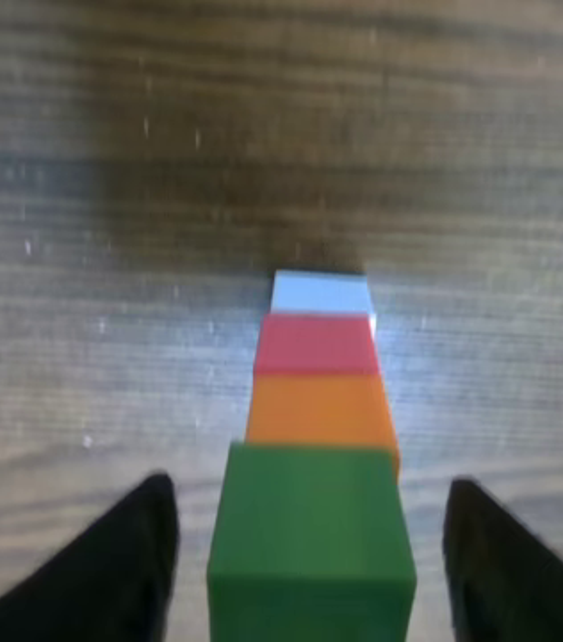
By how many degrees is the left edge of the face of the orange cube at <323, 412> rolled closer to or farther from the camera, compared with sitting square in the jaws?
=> Closer to the camera by 1°.
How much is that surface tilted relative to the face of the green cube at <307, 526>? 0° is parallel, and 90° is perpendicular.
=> 1°.
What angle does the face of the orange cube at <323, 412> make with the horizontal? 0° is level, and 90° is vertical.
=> 89°.
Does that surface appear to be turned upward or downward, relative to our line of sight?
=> Upward.
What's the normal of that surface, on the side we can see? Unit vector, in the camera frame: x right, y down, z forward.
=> (0.02, -0.91, -0.42)
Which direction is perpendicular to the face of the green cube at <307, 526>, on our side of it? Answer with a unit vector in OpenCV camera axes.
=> (0.01, -0.90, -0.43)
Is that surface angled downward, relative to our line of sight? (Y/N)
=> N
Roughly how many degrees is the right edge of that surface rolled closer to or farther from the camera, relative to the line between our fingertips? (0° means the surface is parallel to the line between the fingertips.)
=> 0°.
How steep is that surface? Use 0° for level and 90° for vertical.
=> 88°.
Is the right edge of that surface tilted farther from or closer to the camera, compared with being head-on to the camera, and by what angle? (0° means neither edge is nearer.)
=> Farther from the camera by 2°.
